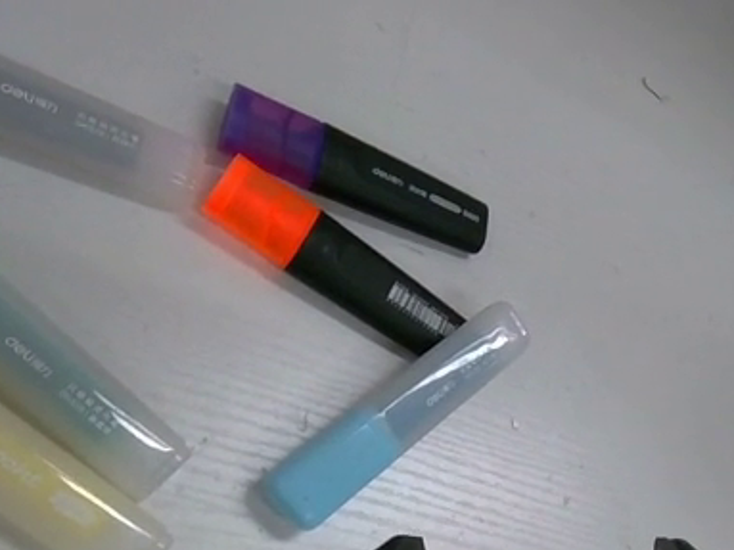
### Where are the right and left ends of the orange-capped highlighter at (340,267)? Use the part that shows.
(448,343) and (218,181)

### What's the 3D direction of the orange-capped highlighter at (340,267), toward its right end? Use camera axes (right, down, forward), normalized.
(0.81, 0.56, 0.15)

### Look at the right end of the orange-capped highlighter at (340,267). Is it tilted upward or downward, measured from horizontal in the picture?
down

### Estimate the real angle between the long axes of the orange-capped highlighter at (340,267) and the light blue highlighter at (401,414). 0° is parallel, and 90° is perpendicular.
68°

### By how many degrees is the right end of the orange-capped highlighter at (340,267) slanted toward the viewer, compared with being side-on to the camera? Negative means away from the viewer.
-7

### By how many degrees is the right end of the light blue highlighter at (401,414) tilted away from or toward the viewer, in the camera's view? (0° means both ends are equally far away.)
22° away

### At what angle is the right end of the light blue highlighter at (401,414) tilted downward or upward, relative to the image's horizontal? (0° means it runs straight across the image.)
39° up

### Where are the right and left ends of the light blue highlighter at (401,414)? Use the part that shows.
(519,318) and (277,514)

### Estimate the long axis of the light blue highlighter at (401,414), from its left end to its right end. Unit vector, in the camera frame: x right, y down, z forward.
(0.74, -0.51, 0.43)

